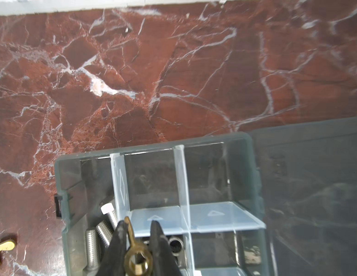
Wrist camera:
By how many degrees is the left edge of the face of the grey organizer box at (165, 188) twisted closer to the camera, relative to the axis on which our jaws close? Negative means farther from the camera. -6
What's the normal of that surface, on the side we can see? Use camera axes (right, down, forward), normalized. [0.15, -0.03, -0.99]
